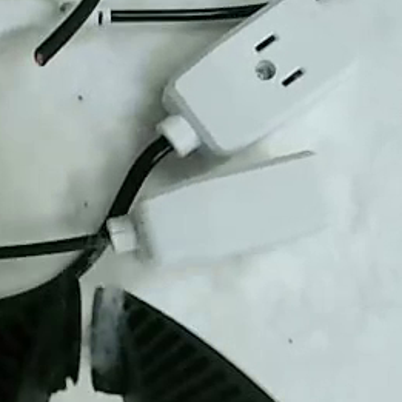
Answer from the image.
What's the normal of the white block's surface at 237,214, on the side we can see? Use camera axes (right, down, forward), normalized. [0.31, 0.15, -0.94]
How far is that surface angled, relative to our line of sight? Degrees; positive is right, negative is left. 21
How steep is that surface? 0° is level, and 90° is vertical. 23°
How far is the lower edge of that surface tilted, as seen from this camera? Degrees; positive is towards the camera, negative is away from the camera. -10
